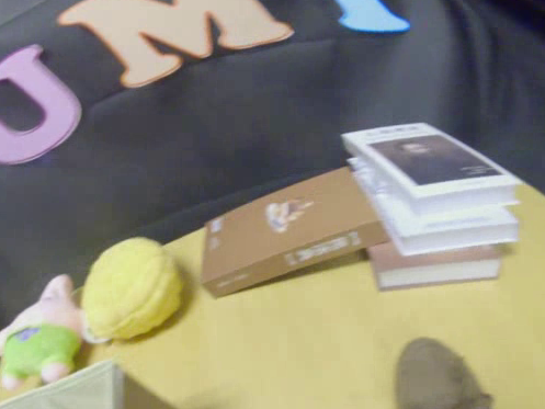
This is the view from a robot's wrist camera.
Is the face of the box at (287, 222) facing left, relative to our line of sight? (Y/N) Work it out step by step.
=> Normal (right, down, forward): [-0.46, -0.76, -0.45]
Result: Y
